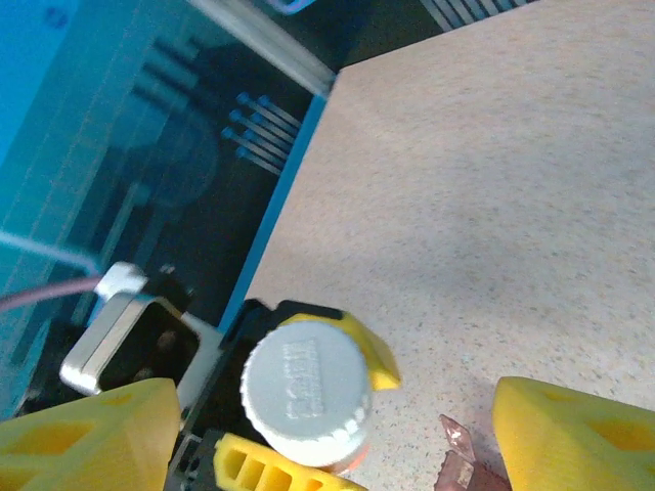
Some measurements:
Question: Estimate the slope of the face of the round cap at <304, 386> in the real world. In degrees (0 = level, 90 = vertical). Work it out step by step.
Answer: Normal (right, down, forward): x=-0.11, y=-0.56, z=-0.82
Up: x=-0.74, y=-0.36, z=-0.58
Result: 41°

